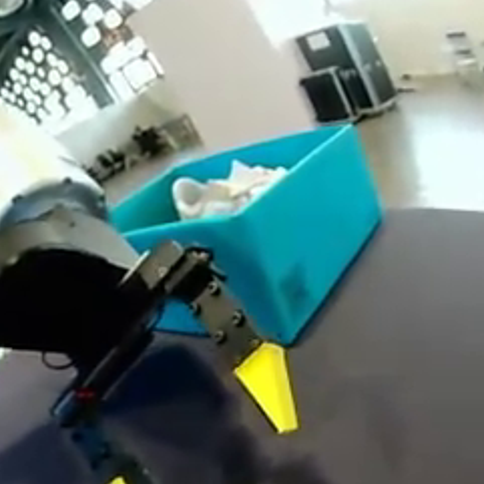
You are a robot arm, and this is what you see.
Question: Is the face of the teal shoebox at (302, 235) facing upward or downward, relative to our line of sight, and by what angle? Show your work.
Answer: Normal (right, down, forward): [0.76, -0.07, -0.65]
Result: 6 degrees up.

